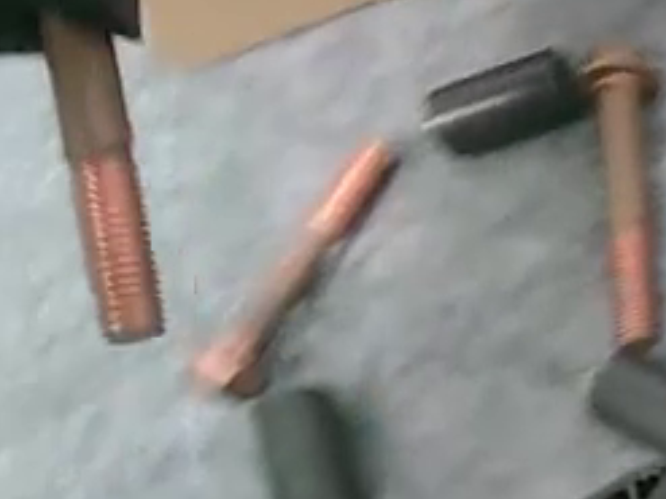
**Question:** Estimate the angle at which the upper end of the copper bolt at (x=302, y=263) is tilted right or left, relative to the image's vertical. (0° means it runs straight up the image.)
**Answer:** Right by 35°.

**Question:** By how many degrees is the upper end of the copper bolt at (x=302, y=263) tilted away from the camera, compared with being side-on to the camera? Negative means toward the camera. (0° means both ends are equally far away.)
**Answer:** 10

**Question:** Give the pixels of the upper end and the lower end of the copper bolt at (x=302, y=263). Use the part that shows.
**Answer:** (x=387, y=144) and (x=213, y=389)

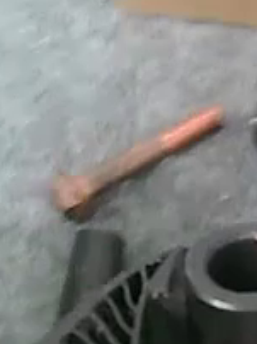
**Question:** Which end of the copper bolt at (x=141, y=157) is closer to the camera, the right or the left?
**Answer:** The left end.

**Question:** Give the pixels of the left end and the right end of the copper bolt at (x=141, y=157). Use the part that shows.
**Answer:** (x=54, y=204) and (x=225, y=112)

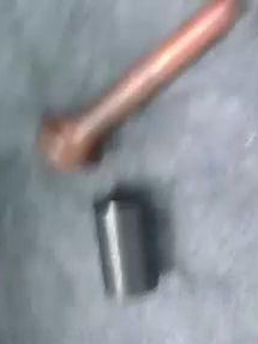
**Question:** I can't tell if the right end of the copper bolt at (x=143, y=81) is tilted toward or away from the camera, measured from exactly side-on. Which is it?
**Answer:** Toward the camera.

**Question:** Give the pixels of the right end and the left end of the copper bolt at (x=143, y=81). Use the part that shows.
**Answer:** (x=235, y=0) and (x=48, y=162)

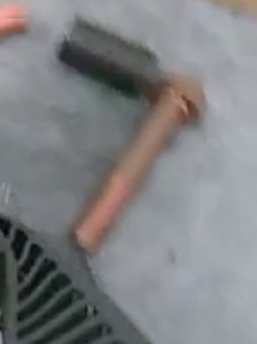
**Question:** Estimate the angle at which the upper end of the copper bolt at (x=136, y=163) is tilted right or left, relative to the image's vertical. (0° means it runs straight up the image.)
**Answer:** Right by 34°.

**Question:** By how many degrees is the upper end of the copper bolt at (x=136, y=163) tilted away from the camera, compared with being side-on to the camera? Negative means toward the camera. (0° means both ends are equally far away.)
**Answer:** 28

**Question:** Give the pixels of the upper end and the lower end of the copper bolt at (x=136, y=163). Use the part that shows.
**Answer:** (x=193, y=78) and (x=80, y=246)

